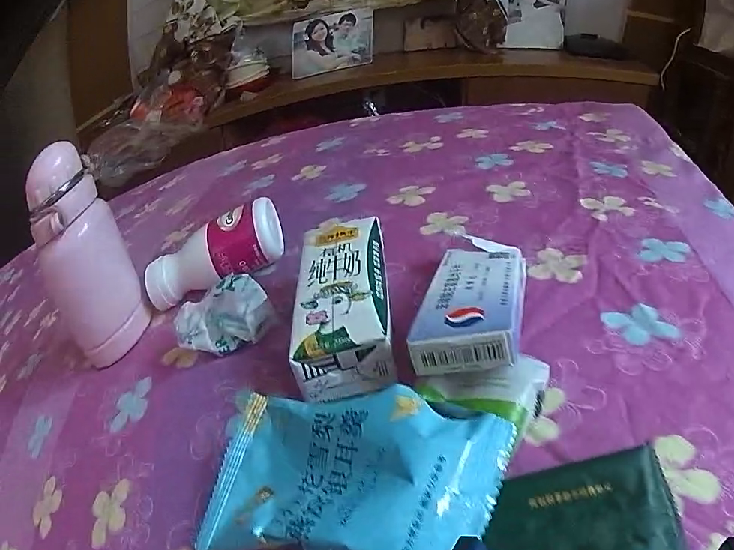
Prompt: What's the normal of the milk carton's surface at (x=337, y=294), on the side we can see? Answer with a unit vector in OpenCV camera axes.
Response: x=-0.18, y=-0.81, z=-0.56

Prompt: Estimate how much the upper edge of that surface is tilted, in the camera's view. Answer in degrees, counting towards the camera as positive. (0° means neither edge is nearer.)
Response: -54

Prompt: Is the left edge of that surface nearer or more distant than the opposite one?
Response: more distant

